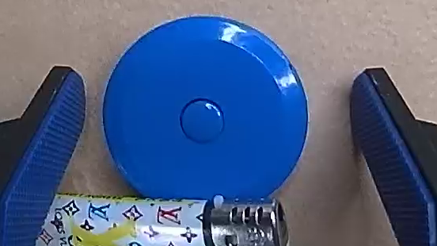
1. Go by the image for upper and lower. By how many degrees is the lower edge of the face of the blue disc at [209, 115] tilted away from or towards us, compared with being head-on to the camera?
away from us by 6°
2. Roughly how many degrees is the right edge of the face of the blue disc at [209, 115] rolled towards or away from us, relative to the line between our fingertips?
towards us by 6°
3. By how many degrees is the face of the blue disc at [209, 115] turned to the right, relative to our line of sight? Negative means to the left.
-6
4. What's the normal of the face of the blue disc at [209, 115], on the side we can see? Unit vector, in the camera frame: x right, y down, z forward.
x=-0.09, y=0.12, z=-0.99
